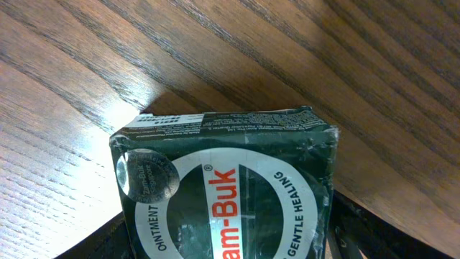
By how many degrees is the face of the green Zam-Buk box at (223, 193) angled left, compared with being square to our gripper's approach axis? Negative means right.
0

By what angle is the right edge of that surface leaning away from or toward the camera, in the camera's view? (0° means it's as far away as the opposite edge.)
2 degrees toward.

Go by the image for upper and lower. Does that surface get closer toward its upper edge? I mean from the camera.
Yes.

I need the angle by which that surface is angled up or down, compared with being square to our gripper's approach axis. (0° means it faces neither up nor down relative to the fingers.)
7 degrees up.

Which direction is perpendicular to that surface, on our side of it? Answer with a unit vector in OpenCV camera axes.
(0.00, 0.30, -0.95)

